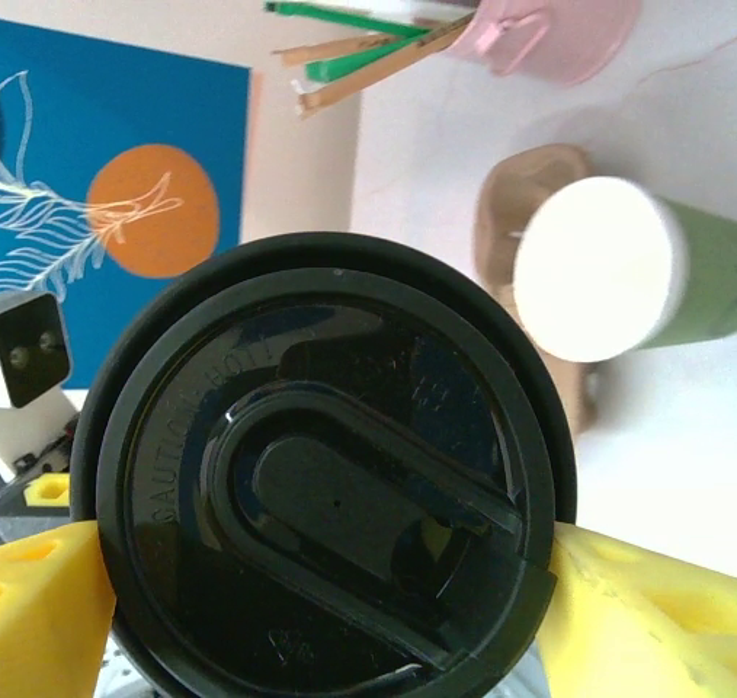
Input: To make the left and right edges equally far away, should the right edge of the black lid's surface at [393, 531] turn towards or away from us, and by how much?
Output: turn it towards us by 2 degrees
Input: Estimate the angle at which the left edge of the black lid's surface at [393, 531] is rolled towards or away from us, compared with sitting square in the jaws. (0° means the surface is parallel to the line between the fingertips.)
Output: away by 5 degrees
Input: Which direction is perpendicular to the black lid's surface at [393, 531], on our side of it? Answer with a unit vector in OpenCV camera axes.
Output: [-0.01, -0.16, -0.99]
